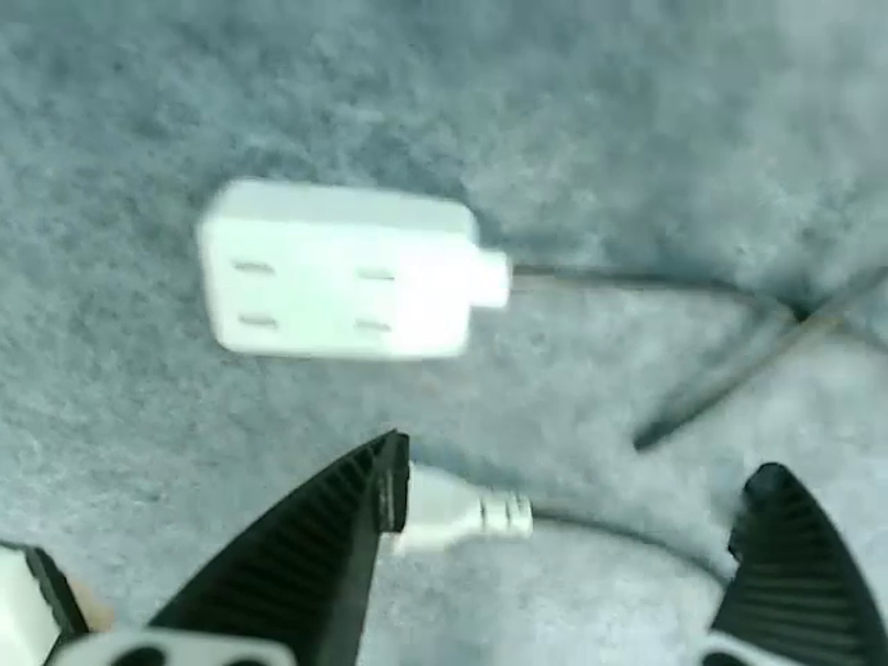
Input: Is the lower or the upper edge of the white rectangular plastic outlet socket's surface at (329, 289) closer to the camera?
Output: upper
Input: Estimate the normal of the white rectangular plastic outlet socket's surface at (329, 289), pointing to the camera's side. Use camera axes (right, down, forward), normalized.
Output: (0.00, 0.64, -0.77)
